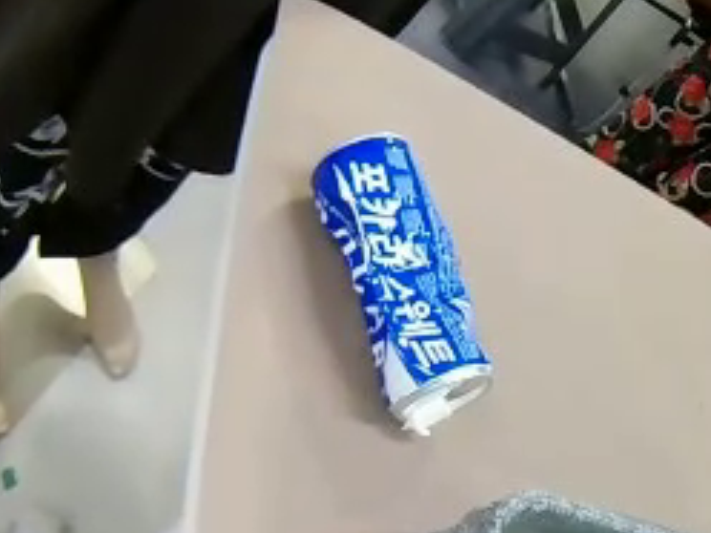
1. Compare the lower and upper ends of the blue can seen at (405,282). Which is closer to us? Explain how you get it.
Ends: lower (453,424); upper (361,138)
Axis, upper to lower (right, down, forward): x=0.28, y=0.89, z=-0.37
Result: lower
